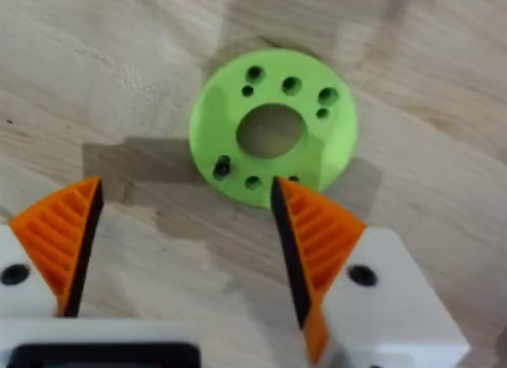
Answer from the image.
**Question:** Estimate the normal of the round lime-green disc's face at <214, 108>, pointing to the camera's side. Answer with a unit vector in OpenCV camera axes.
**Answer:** x=0.06, y=0.40, z=-0.91

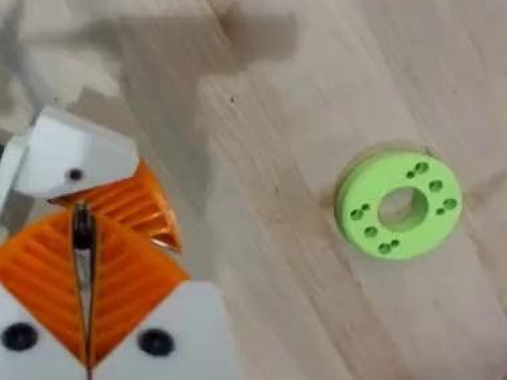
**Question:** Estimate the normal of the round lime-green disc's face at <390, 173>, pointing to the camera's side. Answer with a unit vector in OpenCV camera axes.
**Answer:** x=0.22, y=0.25, z=-0.94

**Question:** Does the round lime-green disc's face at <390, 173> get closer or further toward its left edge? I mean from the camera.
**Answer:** Closer

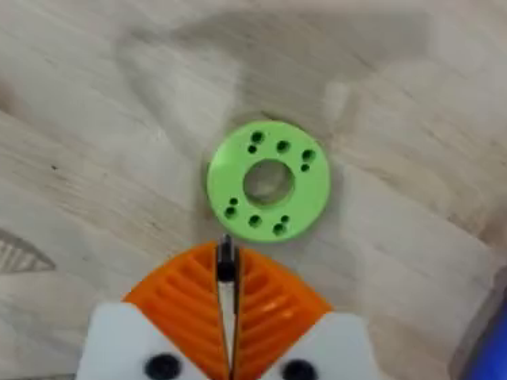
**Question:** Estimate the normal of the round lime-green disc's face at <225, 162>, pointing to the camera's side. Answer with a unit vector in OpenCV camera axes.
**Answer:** x=0.07, y=0.21, z=-0.97

